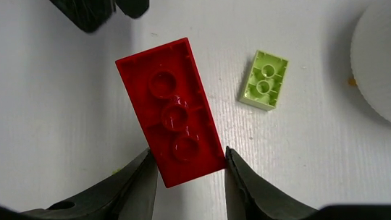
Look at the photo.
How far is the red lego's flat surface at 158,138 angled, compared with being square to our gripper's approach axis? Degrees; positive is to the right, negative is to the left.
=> 7
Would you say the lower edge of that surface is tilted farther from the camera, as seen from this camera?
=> Yep.
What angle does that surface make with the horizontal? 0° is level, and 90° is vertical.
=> 20°.
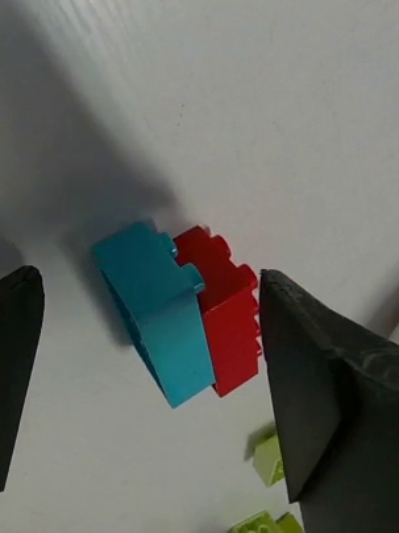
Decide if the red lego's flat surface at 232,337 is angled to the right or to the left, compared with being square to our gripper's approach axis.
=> Right.
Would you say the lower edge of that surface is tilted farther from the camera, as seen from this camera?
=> Yep.
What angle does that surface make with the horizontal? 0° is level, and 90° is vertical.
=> 4°.
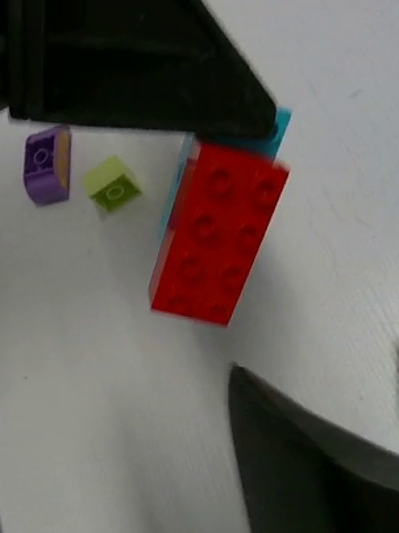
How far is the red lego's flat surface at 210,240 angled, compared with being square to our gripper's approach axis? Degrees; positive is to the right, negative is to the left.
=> 2
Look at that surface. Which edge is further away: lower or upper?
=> The lower edge.
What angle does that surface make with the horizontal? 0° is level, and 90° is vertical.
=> 49°.
